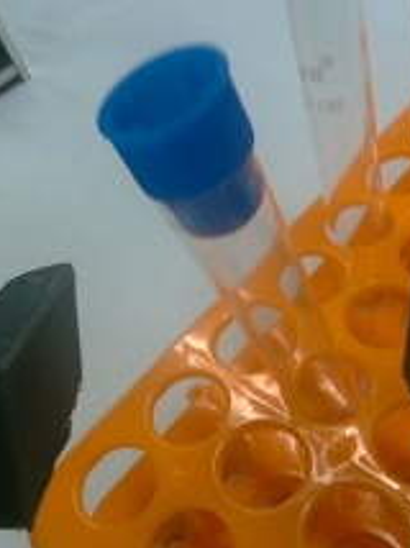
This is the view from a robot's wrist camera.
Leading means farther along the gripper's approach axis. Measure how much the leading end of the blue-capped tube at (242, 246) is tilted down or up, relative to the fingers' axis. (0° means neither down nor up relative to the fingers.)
49° down
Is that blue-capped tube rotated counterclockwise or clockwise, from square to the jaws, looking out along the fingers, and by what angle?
26° counterclockwise
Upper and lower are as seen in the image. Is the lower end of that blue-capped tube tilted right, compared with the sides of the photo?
yes
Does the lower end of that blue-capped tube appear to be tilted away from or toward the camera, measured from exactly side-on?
away from the camera
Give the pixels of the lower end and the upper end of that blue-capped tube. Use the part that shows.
(331, 424) and (148, 60)
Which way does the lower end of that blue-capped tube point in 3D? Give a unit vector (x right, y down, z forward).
(0.34, 0.53, 0.78)
